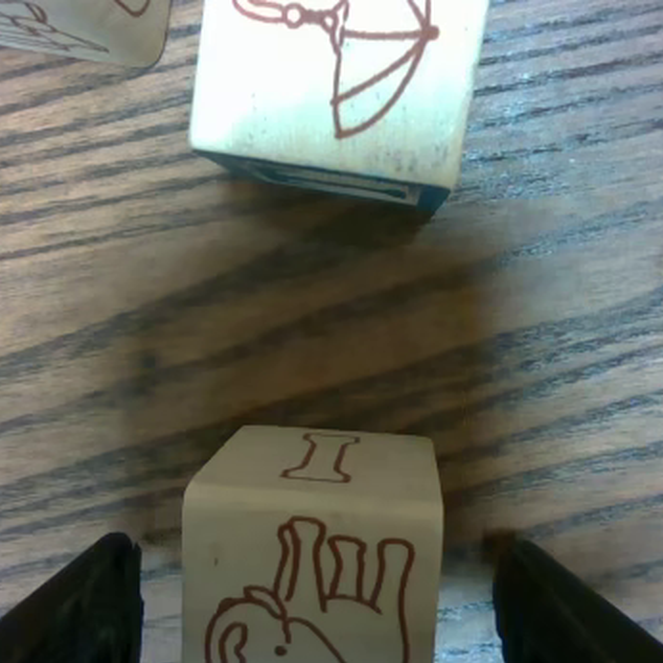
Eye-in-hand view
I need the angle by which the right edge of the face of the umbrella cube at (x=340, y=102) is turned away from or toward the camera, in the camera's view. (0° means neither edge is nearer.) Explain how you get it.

Normal (right, down, forward): (-0.11, 0.12, -0.99)
Result: 6 degrees toward the camera

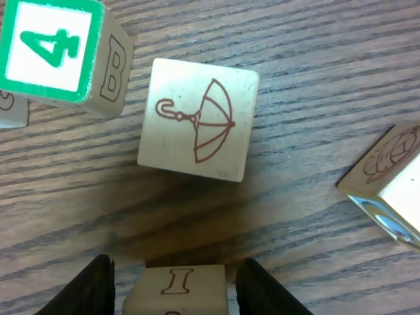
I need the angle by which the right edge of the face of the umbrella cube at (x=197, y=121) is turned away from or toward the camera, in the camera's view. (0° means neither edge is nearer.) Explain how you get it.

Normal (right, down, forward): (-0.01, -0.01, -1.00)
Result: 3 degrees toward the camera

